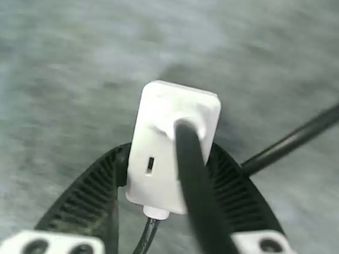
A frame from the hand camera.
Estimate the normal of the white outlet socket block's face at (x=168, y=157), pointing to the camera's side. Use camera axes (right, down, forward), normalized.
[-0.06, 0.23, -0.97]
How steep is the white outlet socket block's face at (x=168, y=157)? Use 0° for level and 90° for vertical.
2°.
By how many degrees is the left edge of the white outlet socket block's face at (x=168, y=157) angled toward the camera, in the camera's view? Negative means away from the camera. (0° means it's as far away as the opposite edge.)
-4
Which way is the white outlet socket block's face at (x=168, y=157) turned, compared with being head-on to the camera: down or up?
Down.
